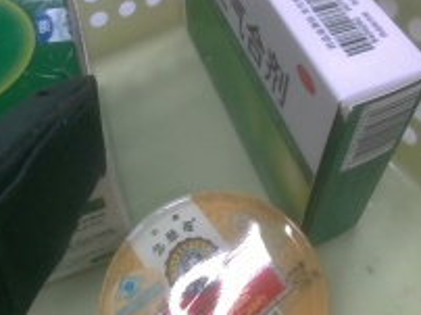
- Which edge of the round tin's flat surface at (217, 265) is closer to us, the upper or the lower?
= lower
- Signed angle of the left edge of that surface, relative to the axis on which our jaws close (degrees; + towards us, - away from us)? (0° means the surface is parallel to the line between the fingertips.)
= 4
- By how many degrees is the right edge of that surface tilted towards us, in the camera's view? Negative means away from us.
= 1
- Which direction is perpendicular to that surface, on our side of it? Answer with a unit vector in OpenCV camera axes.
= x=-0.02, y=-0.46, z=-0.89
